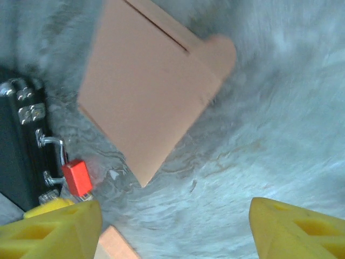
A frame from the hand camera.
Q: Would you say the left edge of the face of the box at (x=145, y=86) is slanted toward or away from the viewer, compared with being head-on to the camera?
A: away
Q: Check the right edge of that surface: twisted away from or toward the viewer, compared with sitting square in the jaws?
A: toward
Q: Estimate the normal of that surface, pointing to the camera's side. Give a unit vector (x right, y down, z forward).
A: x=-0.58, y=0.25, z=-0.78
